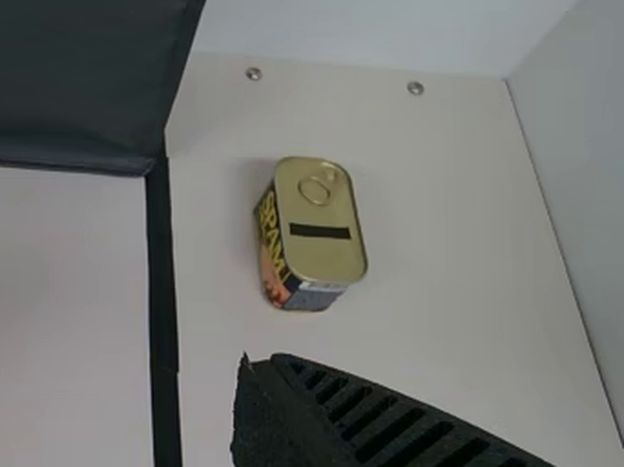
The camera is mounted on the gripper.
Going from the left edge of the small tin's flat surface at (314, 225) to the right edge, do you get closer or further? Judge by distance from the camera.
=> Further.
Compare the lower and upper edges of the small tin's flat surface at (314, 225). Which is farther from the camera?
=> The upper edge.
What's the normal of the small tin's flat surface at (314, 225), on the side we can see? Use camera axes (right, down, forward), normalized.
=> (0.35, -0.55, -0.76)
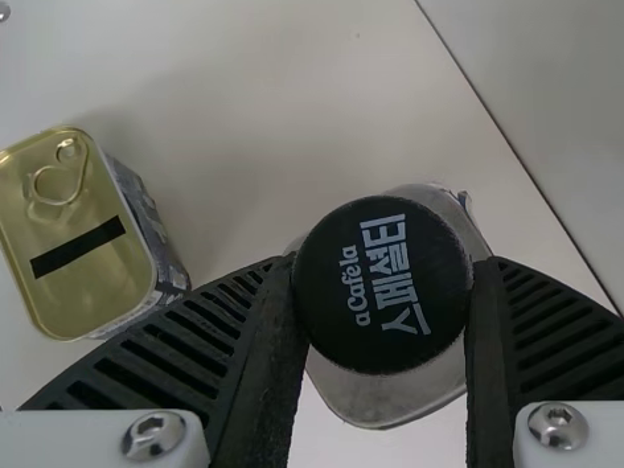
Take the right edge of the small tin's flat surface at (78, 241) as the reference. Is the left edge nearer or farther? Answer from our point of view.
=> Farther.
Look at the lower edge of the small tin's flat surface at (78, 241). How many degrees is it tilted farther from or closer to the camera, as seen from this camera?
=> 16° closer to the camera.
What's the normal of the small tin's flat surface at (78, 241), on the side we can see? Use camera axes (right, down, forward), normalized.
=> (-0.22, -0.24, -0.95)
